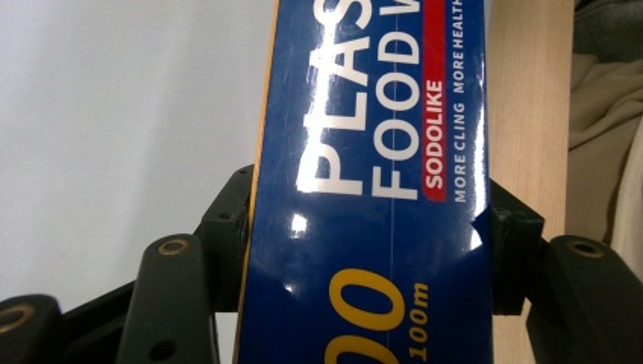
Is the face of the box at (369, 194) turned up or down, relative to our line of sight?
Up.

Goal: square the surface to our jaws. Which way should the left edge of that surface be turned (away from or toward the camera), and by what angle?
Turn it toward the camera by 4 deg.

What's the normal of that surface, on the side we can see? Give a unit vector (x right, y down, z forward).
[-0.08, -0.22, -0.97]

